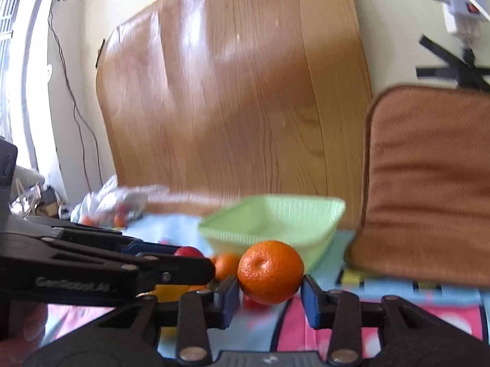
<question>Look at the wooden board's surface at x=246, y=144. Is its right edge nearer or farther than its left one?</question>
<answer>Nearer.</answer>
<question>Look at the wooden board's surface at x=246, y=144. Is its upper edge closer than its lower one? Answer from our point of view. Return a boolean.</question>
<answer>True</answer>
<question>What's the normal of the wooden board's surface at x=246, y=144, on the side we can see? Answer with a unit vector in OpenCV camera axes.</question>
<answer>[-0.53, 0.35, -0.77]</answer>
